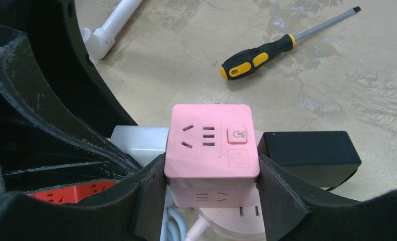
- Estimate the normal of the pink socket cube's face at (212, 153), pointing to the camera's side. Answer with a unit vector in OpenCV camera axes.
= [-0.06, -0.56, -0.83]
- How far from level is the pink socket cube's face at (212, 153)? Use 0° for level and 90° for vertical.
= 20°
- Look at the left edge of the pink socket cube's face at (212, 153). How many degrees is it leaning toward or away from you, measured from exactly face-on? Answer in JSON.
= {"direction": "none", "degrees": 0}
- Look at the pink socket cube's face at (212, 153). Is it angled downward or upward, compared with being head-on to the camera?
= up
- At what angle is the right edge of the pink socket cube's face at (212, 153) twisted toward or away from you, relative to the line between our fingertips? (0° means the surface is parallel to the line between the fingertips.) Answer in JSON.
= {"direction": "none", "degrees": 0}
